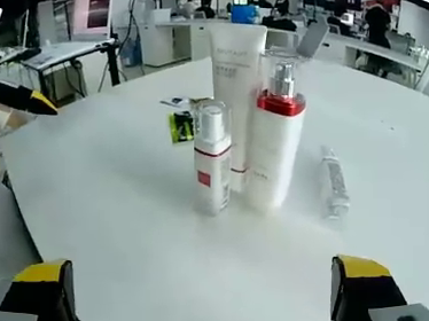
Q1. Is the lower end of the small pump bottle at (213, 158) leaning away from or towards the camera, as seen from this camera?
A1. away from the camera

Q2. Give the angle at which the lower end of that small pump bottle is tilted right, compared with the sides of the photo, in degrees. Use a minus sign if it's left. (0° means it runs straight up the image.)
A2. 0

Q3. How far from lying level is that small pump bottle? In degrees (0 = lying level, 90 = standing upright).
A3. 84 degrees

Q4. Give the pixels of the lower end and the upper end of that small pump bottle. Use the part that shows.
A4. (212, 214) and (213, 101)

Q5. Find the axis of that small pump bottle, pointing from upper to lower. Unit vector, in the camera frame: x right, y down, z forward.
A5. x=0.00, y=0.86, z=0.51

